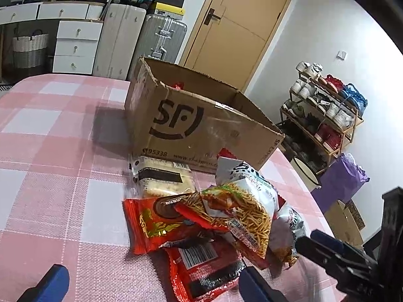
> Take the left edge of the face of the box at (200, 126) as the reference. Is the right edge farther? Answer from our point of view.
Yes.
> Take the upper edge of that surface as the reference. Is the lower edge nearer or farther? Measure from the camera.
Farther.
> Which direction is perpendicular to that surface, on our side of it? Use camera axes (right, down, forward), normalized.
(0.26, 0.61, -0.75)
